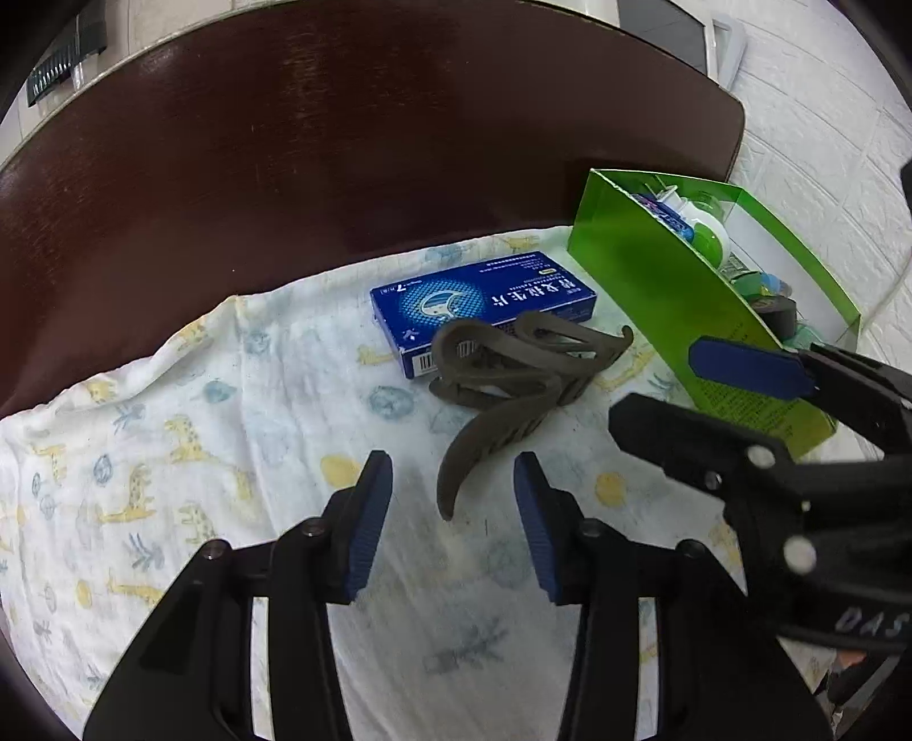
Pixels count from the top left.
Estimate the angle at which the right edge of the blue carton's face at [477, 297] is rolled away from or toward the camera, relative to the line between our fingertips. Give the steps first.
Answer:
Normal (right, down, forward): x=0.02, y=-0.62, z=-0.79
Line between the fingertips: x=1.00, y=0.01, z=0.01
Result: 1 degree away
